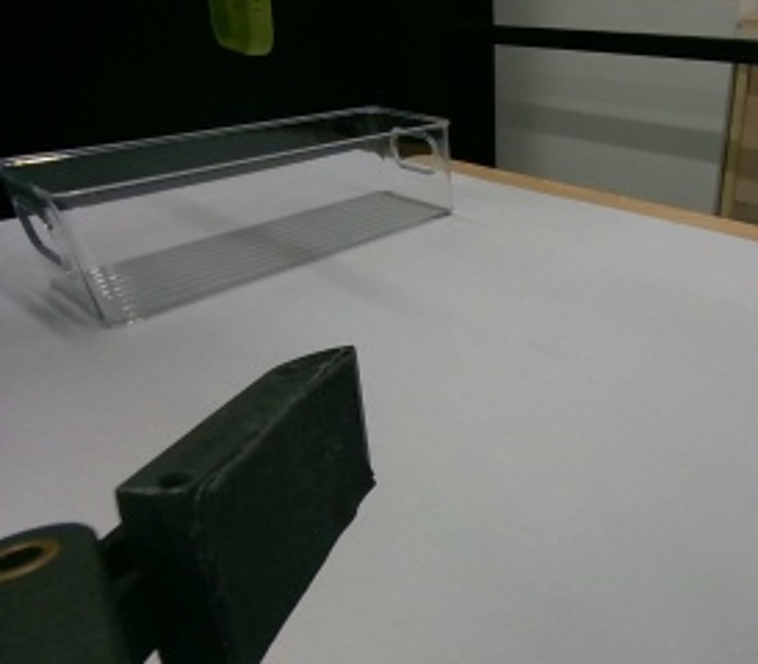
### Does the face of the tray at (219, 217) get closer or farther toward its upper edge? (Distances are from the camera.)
closer

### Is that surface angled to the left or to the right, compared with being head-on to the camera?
right

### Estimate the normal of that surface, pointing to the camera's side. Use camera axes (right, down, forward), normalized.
x=0.62, y=0.40, z=-0.68

